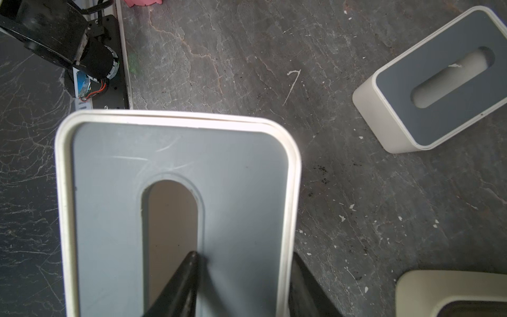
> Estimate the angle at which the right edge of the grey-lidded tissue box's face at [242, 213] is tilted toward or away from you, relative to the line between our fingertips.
7° toward.
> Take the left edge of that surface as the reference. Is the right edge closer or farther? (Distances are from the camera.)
Closer.
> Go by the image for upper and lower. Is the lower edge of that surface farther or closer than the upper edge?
Farther.
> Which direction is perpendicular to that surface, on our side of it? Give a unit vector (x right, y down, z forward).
(-0.07, 0.10, -0.99)
